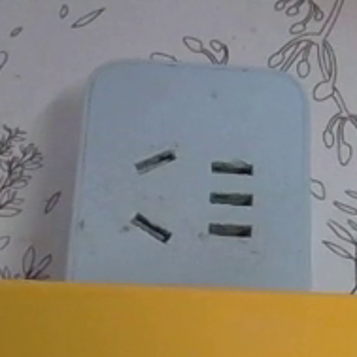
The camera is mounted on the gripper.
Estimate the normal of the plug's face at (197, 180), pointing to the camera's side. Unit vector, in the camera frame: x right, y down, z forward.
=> x=0.06, y=-0.50, z=-0.86
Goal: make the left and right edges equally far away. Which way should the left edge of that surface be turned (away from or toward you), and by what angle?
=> turn it 6 degrees away from me
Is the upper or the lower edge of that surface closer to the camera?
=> lower
